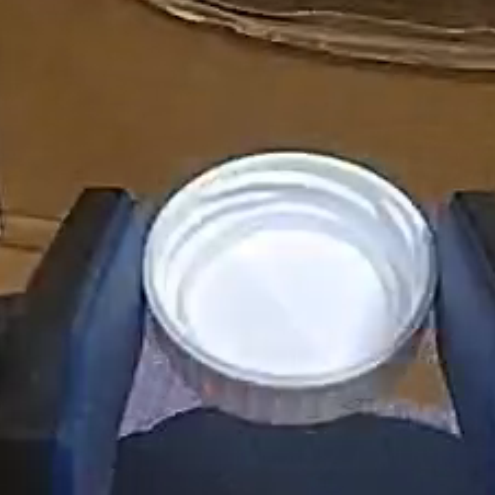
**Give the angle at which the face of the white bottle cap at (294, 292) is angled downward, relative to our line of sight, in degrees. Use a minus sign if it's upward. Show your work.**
Normal (right, down, forward): (-0.02, -0.55, -0.84)
Result: -32

